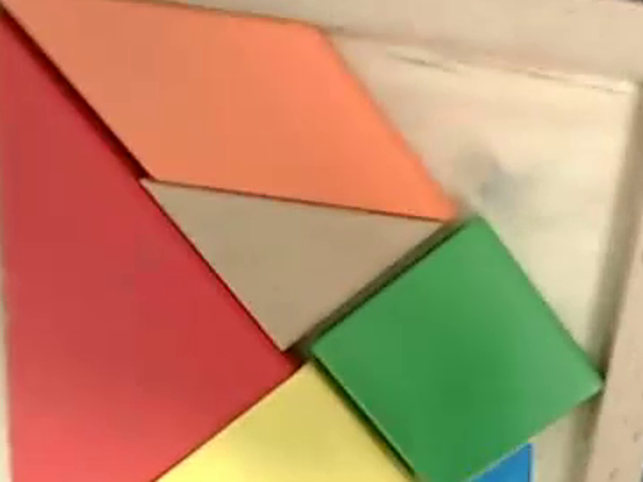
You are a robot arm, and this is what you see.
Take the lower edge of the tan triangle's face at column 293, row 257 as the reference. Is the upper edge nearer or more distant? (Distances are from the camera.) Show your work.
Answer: Normal (right, down, forward): (-0.12, 0.27, -0.96)
Result: Nearer.
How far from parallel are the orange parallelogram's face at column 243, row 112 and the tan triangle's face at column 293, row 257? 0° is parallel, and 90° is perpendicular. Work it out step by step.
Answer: Normal (right, down, forward): (-0.14, 0.32, -0.94)
Other normal: (-0.12, 0.27, -0.96)
Result: 3 degrees.
